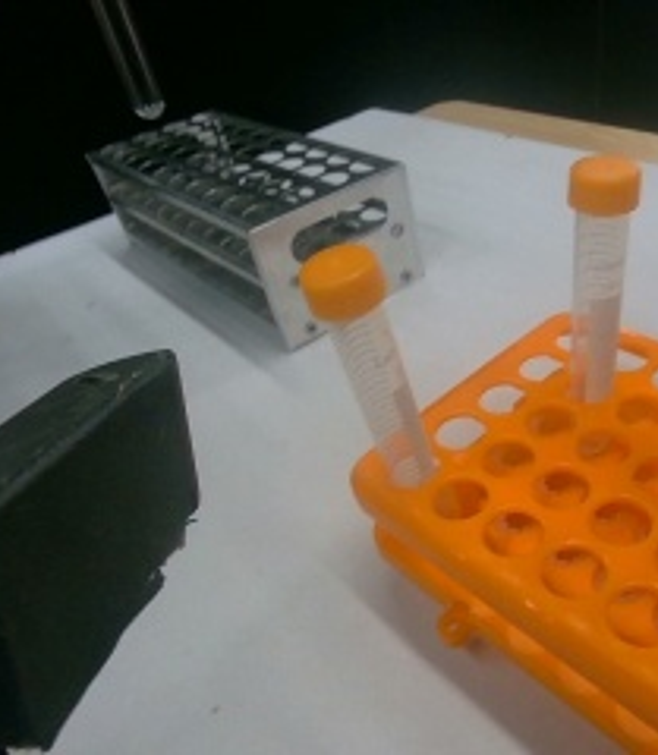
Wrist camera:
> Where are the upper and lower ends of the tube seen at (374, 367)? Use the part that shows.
(329, 247) and (418, 484)
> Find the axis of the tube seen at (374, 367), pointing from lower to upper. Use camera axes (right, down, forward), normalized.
x=-0.31, y=-0.71, z=-0.63
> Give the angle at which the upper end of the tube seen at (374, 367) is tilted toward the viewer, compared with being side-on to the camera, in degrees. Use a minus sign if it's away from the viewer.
41
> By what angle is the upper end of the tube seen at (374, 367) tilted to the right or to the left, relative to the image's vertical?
Left by 20 degrees
